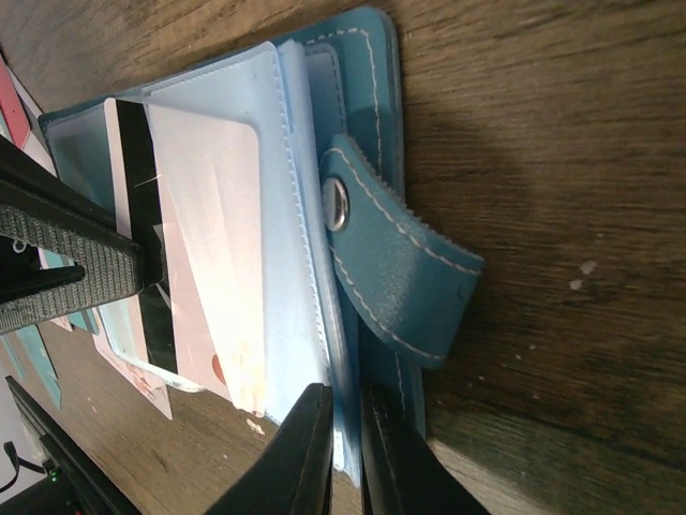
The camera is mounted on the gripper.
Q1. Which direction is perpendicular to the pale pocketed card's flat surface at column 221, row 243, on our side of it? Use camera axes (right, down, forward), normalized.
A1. (-0.62, 0.29, -0.73)

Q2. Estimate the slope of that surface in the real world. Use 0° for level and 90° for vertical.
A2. 2 degrees

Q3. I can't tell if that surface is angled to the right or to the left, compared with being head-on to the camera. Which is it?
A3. left

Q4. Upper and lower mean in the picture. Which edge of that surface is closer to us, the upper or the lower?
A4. upper

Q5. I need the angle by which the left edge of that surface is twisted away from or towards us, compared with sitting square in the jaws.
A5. away by 37 degrees

